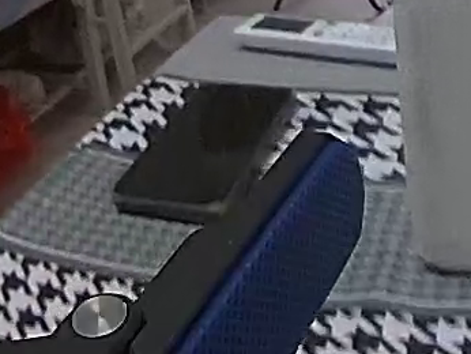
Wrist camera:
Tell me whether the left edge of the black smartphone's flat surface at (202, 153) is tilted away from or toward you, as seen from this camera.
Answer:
away
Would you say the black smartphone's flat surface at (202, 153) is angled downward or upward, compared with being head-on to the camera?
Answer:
up
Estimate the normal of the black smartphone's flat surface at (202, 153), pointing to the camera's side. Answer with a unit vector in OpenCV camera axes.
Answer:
x=-0.13, y=-0.86, z=-0.49
